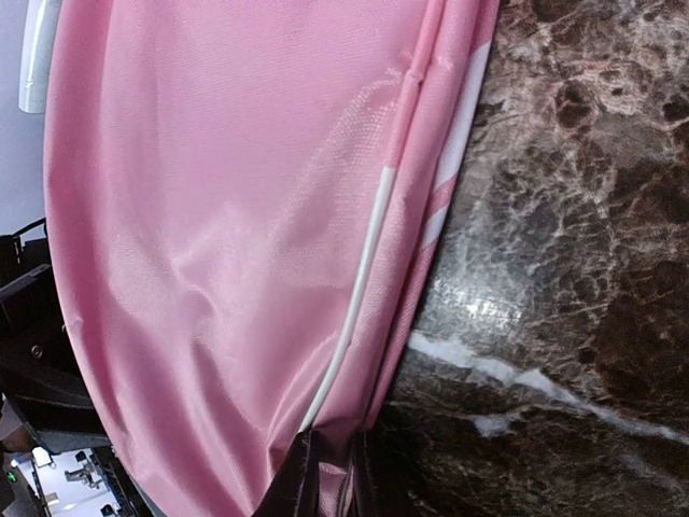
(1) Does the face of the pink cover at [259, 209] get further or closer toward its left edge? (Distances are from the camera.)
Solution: Further.
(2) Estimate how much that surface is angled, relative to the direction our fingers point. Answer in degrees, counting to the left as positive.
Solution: 32
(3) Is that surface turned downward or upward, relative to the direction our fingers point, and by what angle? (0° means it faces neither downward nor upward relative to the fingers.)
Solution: 13° up.
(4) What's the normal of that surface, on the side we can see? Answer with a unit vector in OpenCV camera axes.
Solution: x=-0.51, y=0.18, z=-0.84
